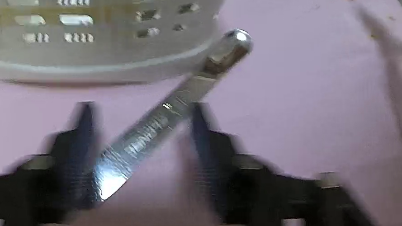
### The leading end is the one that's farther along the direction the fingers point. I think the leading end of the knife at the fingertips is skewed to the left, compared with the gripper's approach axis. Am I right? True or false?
False.

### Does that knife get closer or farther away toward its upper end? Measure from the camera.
Farther away.

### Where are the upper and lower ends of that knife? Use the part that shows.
x=244, y=31 and x=80, y=196

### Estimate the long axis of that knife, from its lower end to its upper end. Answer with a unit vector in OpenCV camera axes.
(0.58, -0.66, 0.48)

